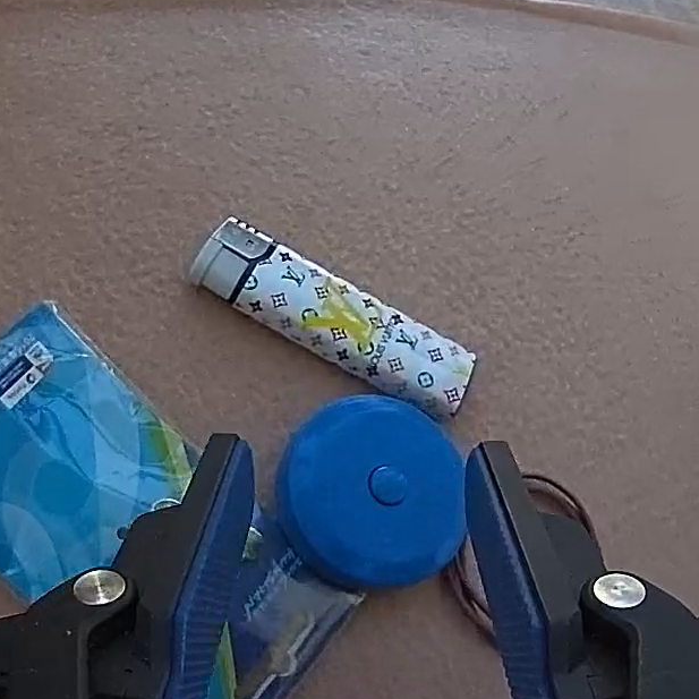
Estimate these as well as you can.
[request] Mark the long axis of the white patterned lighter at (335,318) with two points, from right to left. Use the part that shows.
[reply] (465,396) and (205,239)
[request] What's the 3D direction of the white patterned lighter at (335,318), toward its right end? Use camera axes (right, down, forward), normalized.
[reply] (0.86, 0.51, 0.07)
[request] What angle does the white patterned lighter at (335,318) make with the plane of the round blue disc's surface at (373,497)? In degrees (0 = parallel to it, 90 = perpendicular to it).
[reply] 3 deg
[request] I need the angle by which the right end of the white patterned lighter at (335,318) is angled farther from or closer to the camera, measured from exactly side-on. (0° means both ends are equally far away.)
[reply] 2 deg farther from the camera
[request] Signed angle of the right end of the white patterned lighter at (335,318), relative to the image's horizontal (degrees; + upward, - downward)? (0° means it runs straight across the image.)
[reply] -31
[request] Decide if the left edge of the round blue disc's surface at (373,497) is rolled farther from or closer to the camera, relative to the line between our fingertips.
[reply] closer to the camera
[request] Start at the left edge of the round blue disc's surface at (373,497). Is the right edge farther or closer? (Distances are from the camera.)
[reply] farther
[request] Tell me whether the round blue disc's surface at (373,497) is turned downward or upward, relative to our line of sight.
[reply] upward
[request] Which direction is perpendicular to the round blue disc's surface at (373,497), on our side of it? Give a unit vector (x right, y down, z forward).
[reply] (0.36, -0.37, -0.86)
